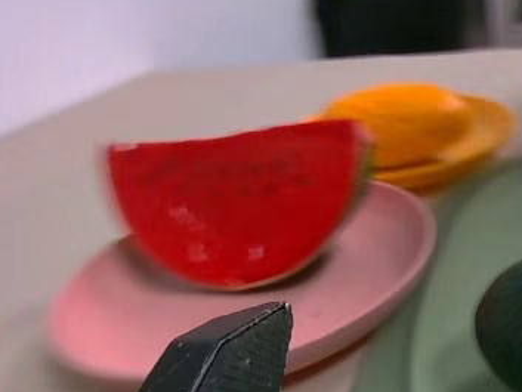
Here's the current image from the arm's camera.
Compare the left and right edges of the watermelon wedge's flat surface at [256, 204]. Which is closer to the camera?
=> right
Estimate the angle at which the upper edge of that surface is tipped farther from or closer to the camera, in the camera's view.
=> 3 degrees farther
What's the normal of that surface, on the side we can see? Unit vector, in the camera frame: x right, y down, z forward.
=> (-0.46, -0.05, -0.89)
